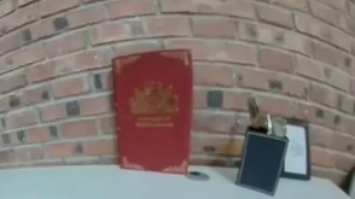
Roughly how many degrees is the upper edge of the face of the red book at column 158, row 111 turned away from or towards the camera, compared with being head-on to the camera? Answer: Towards by 4°
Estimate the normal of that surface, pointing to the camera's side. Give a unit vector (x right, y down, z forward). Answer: x=-0.03, y=0.01, z=-1.00
